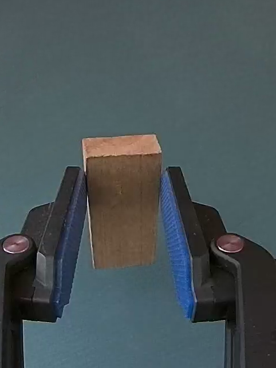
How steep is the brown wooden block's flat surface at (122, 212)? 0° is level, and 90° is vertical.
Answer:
63 deg.
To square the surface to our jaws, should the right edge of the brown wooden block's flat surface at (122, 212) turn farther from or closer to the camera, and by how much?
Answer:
Turn it closer to the camera by 7 deg.
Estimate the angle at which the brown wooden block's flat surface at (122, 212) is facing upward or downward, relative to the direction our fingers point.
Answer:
Down by 2 deg.
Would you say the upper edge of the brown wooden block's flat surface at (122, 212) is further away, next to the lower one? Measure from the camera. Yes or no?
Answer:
No.
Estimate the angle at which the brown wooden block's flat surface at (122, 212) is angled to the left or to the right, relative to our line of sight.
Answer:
Right by 9 deg.
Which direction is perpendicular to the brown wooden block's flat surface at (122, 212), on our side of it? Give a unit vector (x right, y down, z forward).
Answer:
x=0.16, y=0.54, z=-0.83
